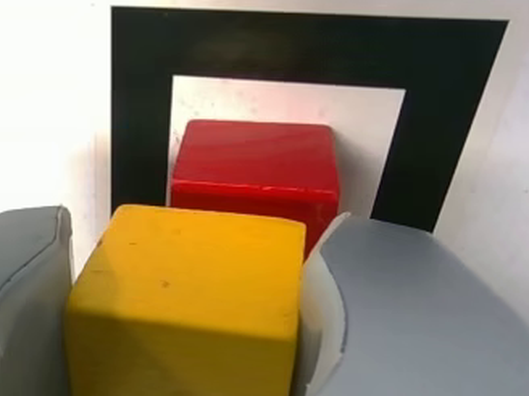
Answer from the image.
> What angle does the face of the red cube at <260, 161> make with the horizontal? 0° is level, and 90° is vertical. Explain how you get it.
Normal (right, down, forward): x=0.08, y=-0.85, z=-0.52
Up: x=-0.02, y=0.48, z=-0.88
Result: 88°.
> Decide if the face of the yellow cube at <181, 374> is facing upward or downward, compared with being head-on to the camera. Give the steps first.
Normal (right, down, forward): x=-0.07, y=0.41, z=-0.91
Result: Down.
